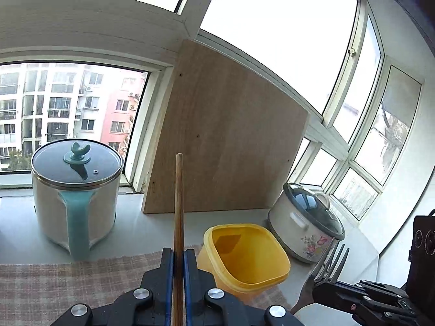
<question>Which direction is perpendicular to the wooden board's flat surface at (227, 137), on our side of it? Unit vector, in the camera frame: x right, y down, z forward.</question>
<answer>[0.58, 0.37, -0.73]</answer>
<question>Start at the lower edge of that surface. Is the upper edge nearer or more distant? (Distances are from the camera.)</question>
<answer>nearer</answer>
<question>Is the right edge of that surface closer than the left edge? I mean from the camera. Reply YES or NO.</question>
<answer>NO</answer>
